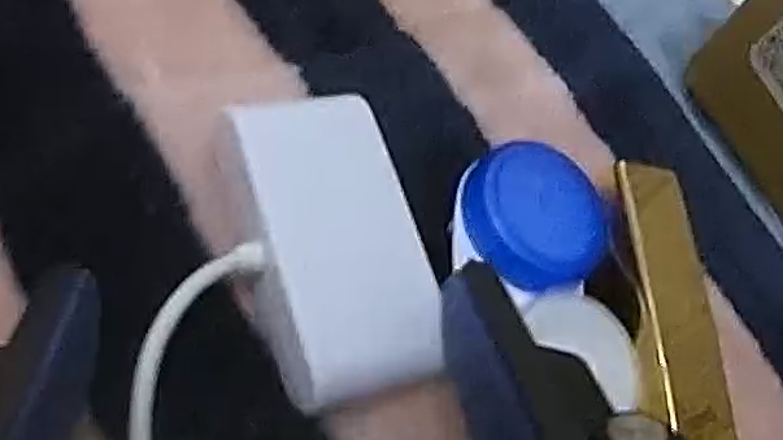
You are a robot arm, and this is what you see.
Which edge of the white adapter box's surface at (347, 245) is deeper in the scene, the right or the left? The right edge
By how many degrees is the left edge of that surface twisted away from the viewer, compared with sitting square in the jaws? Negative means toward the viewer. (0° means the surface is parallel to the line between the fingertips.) -13
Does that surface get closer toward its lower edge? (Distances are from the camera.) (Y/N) Y
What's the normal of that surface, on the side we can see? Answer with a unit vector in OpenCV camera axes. (0.36, -0.45, -0.81)
